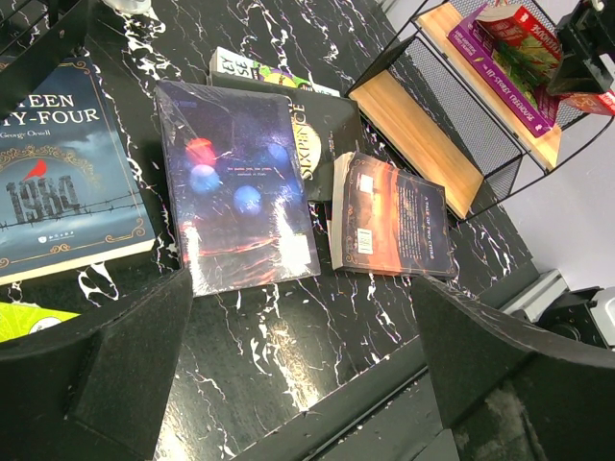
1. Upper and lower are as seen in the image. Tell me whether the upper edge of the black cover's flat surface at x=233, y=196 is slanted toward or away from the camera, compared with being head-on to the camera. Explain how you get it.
Normal (right, down, forward): [0.53, -0.22, -0.82]
Result: away
